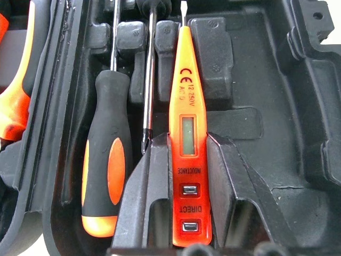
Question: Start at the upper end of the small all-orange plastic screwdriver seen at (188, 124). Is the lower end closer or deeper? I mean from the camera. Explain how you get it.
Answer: Ends: lower (192, 246); upper (184, 1)
Axis, upper to lower (right, down, forward): x=0.01, y=0.95, z=-0.31
Result: closer

